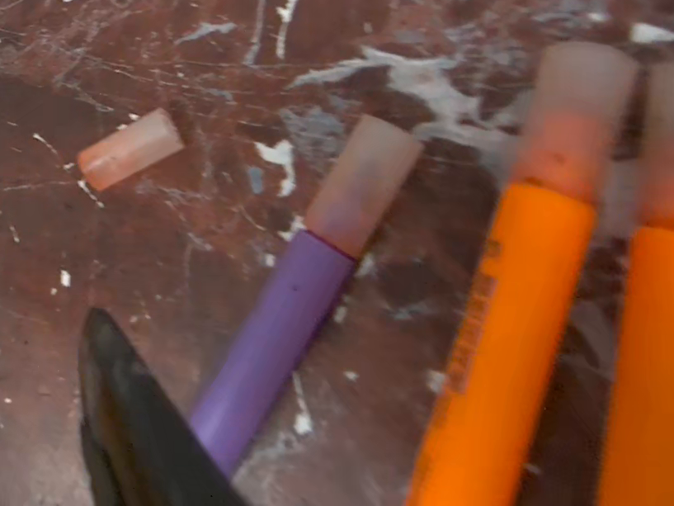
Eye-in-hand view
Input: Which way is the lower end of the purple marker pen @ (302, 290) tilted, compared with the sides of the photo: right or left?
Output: Left
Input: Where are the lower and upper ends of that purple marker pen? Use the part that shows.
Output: (205, 455) and (396, 127)
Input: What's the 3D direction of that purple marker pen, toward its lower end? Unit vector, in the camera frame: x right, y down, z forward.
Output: (-0.52, 0.86, -0.01)
